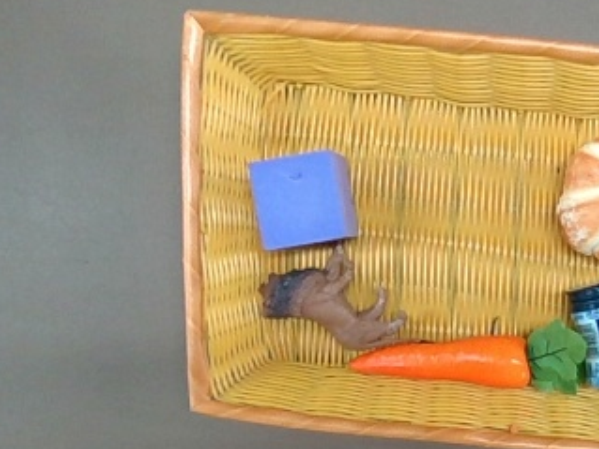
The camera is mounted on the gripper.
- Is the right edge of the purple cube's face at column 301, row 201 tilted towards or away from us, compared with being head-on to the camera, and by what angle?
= Towards us by 15°
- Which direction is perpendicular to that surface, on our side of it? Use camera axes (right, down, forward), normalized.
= (-0.27, -0.01, -0.96)
